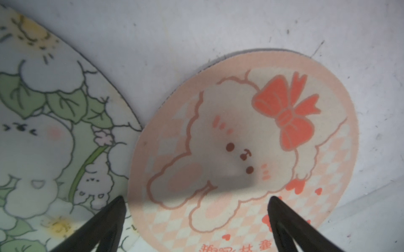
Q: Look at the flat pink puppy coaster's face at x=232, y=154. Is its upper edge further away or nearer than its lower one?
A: Nearer.
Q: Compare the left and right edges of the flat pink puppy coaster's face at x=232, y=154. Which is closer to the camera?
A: Left.
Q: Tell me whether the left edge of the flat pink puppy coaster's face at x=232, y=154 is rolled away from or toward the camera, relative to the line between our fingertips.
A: Toward.
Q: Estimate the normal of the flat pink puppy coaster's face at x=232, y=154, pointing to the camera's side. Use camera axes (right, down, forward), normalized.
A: [0.18, 0.33, -0.93]
